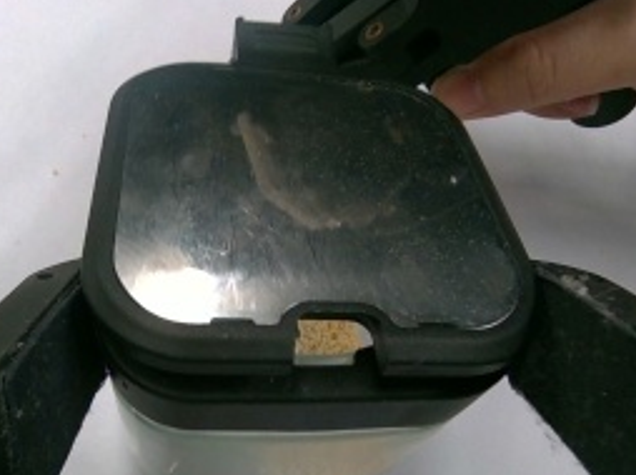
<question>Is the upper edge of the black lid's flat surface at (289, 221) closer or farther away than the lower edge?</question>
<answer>Farther away</answer>
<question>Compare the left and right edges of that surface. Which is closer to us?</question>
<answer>The left edge</answer>
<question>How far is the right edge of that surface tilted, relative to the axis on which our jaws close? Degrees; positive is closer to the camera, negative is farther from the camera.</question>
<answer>-6</answer>
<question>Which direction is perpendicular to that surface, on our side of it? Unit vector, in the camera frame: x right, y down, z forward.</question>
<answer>[0.21, -0.59, -0.78]</answer>
